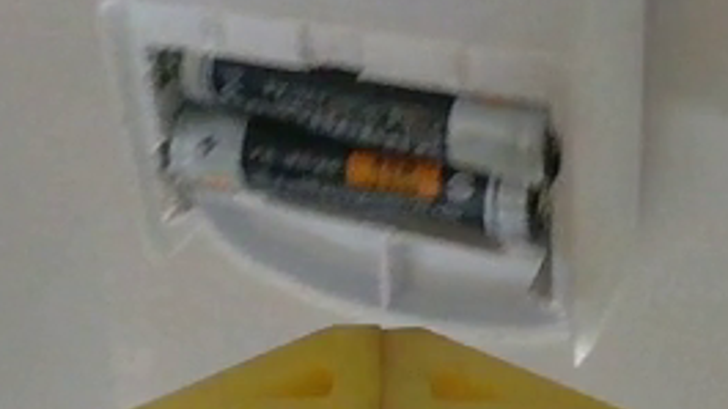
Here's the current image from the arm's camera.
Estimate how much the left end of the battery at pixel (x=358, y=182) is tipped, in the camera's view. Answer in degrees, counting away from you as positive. 22
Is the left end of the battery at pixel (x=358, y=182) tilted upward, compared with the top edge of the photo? yes
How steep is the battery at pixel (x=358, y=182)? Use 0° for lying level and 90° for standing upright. 1°
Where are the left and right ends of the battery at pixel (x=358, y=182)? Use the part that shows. (x=170, y=139) and (x=547, y=224)
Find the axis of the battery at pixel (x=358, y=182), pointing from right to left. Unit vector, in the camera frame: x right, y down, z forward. x=-0.91, y=-0.21, z=0.35
